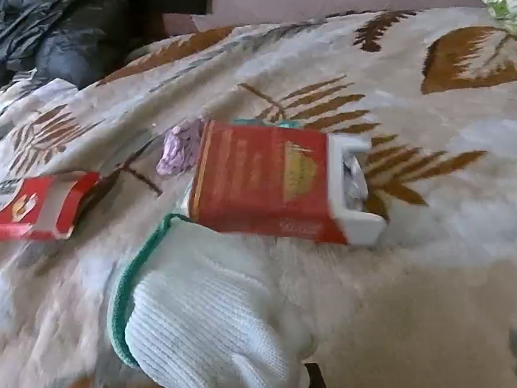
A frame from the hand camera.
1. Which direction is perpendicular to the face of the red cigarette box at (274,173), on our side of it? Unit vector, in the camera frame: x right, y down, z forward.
(-0.04, -0.50, -0.86)
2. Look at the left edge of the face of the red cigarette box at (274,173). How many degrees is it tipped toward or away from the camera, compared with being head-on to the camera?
0 degrees
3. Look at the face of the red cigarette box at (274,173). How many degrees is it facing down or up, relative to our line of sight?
33 degrees up
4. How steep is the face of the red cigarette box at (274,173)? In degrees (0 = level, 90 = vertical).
19 degrees
